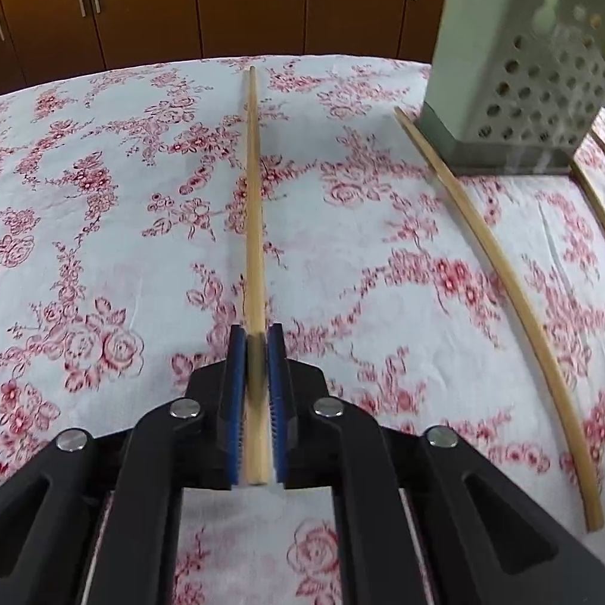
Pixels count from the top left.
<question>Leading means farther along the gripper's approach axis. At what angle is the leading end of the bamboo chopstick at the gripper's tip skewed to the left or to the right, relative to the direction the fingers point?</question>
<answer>1° left</answer>
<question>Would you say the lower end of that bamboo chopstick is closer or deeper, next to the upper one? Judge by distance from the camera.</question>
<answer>closer</answer>
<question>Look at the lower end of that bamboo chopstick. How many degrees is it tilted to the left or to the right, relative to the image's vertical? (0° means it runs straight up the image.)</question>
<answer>1° right</answer>
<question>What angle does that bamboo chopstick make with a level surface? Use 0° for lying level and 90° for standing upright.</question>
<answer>0°</answer>
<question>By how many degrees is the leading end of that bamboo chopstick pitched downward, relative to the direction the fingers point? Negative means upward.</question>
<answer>-36</answer>
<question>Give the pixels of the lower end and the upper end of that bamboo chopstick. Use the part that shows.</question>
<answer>(258, 483) and (252, 66)</answer>
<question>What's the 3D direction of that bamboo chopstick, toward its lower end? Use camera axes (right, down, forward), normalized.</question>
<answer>x=0.08, y=0.87, z=-0.48</answer>
